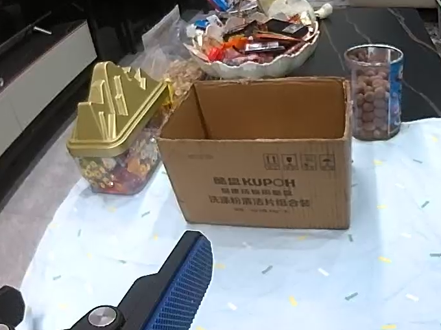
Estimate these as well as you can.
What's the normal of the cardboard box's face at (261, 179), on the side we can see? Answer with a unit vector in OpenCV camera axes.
x=-0.28, y=0.65, z=-0.71
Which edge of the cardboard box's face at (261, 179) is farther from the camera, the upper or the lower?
lower
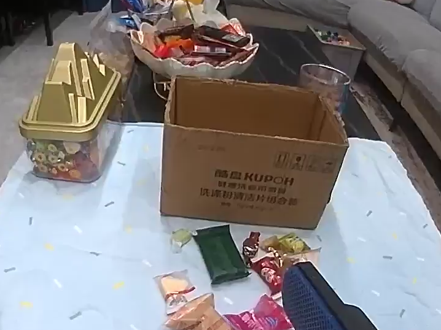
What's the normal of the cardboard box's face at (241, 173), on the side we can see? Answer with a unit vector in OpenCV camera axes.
x=-0.01, y=0.62, z=-0.78
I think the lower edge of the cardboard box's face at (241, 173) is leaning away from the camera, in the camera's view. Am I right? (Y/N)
Y
